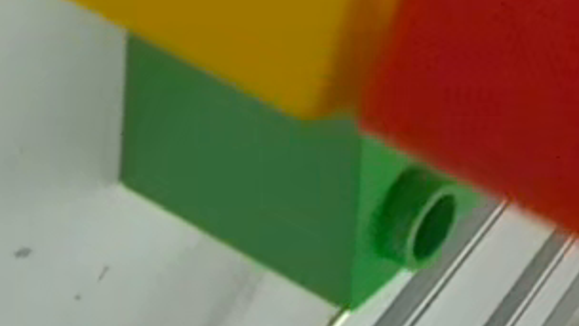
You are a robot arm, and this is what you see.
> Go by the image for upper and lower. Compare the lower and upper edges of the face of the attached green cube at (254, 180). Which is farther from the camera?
Lower
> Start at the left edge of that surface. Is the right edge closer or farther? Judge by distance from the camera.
Closer
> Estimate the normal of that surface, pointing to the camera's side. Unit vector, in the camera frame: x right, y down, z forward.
[-0.69, 0.31, -0.65]
